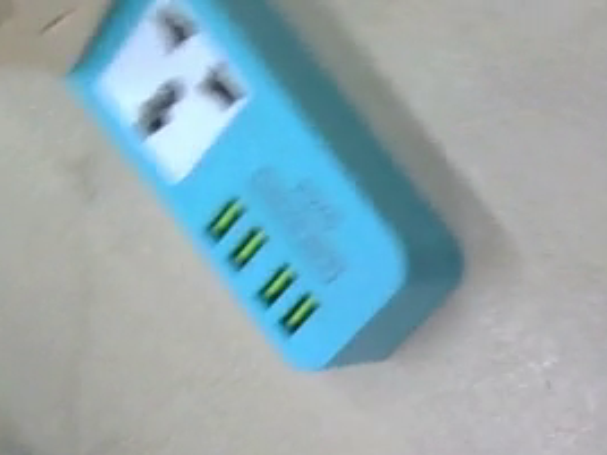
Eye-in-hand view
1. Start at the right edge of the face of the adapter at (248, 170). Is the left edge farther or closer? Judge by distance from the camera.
Farther.
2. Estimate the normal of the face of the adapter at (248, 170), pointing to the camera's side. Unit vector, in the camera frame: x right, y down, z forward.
(-0.58, 0.01, -0.81)
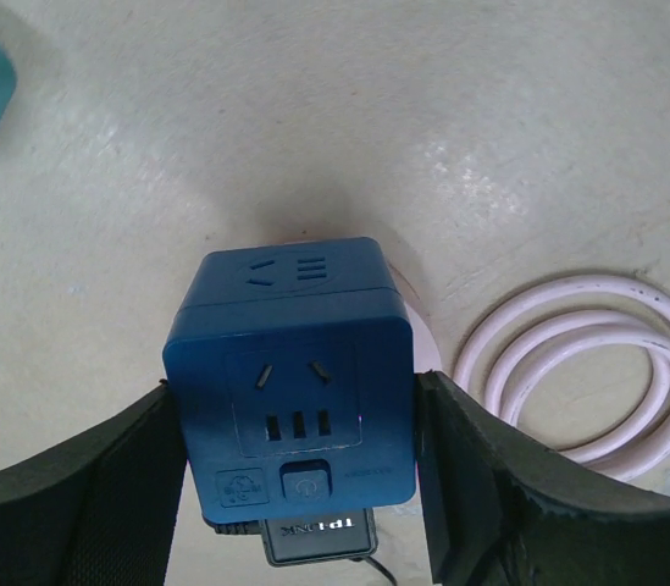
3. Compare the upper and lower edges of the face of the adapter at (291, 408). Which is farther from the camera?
The lower edge.
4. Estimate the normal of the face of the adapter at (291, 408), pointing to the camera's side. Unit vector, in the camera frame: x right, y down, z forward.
(0.05, 0.36, -0.93)
